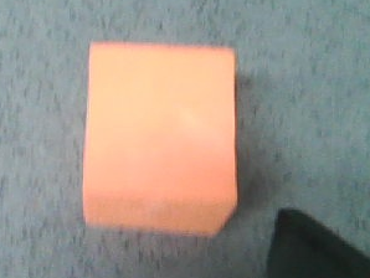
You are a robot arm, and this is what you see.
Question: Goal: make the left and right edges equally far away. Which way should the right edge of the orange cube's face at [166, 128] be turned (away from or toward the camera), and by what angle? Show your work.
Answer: Normal (right, down, forward): (0.13, -0.35, -0.93)
Result: turn it toward the camera by 6°

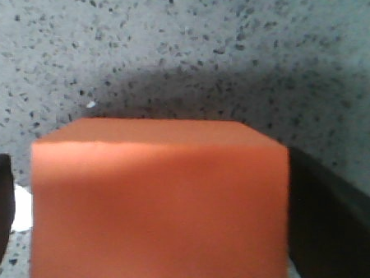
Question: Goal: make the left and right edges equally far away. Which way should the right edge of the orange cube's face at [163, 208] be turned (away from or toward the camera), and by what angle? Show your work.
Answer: Normal (right, down, forward): (0.07, 0.08, -0.99)
Result: turn it toward the camera by 1°

